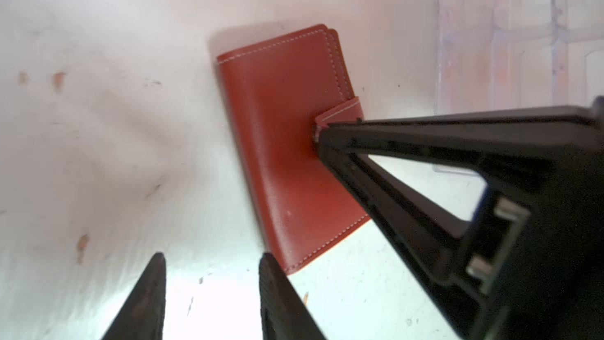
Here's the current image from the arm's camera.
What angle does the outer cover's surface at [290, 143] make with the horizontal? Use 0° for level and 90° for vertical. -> 4°
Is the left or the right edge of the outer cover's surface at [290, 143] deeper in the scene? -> right
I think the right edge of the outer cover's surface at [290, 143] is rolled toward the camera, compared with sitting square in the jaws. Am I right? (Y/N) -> N
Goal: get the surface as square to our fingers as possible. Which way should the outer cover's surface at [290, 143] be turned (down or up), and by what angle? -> turn it 30° down
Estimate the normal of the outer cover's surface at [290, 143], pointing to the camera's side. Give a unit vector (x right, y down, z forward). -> [0.60, 0.11, -0.79]
